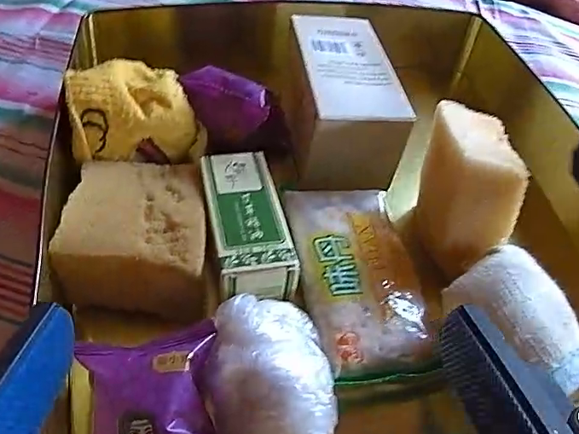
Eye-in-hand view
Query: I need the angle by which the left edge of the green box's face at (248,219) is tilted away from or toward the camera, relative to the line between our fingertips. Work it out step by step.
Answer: Normal (right, down, forward): (0.11, -0.67, -0.73)
Line between the fingertips: (1.00, 0.00, 0.08)
Result: Toward by 3 deg.
